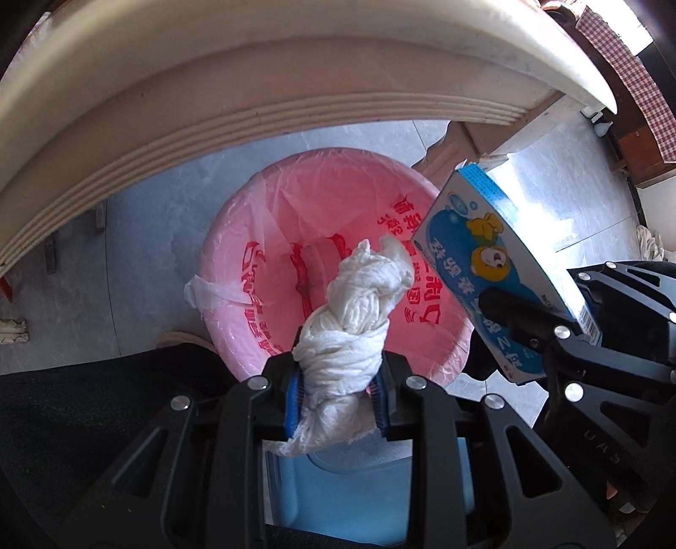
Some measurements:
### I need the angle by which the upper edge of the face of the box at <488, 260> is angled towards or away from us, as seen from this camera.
Towards by 29 deg

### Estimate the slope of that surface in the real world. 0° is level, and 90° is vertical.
80 deg

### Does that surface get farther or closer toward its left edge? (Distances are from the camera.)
Farther

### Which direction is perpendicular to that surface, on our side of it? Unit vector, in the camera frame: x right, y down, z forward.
(-0.82, 0.45, -0.36)

